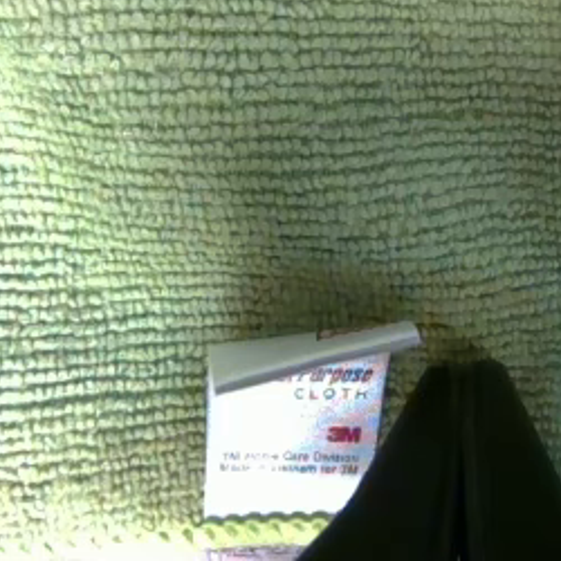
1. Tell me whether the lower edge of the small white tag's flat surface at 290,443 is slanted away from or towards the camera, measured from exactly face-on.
Away.
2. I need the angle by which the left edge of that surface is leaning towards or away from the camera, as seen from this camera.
Away by 2 deg.
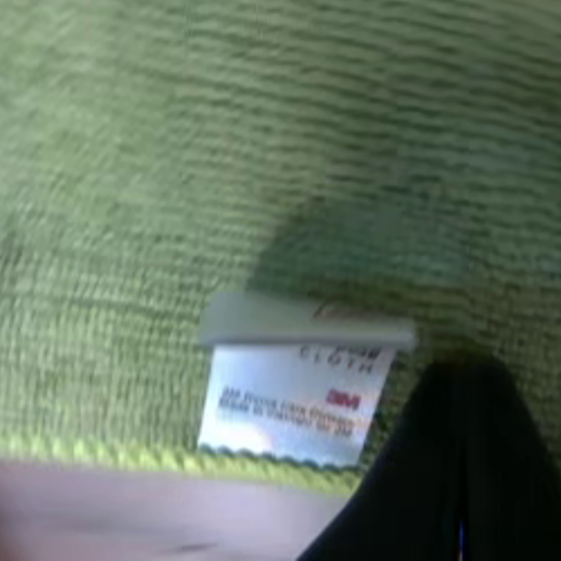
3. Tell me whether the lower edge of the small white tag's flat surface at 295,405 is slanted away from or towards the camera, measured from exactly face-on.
Away.
